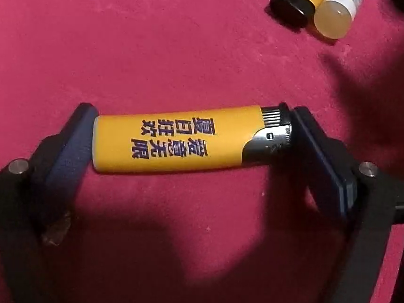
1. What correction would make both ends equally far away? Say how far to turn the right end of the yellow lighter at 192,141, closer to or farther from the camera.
Turn it 3 deg closer to the camera.
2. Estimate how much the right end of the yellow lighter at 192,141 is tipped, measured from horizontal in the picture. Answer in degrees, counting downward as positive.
-7
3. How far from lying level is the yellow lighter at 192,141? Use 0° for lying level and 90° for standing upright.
1 deg.
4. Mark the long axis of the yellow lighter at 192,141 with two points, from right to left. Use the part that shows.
291,125 and 91,148
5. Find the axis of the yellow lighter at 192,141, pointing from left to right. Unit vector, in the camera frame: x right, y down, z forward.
[0.99, -0.13, 0.07]
